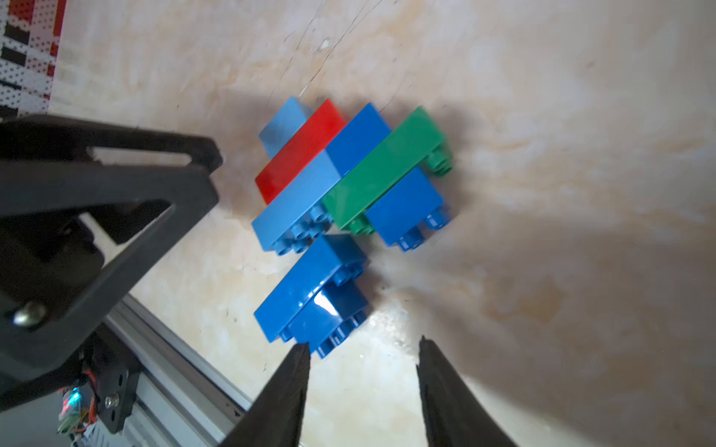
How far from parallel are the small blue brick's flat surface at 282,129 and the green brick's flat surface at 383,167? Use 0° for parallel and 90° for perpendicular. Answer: 2 degrees
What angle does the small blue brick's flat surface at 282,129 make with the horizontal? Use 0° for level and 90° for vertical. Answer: 1 degree
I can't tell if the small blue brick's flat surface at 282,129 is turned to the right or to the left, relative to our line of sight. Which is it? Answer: left
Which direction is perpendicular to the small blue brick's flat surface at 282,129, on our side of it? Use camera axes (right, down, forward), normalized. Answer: (-0.43, -0.05, -0.90)
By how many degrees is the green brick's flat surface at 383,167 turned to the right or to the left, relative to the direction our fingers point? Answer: left by 27 degrees
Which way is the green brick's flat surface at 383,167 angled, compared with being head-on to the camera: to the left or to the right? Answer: left
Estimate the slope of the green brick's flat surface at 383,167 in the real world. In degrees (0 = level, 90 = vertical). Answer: 1 degree
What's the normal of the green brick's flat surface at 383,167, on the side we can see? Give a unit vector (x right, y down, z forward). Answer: (-0.41, -0.06, -0.91)
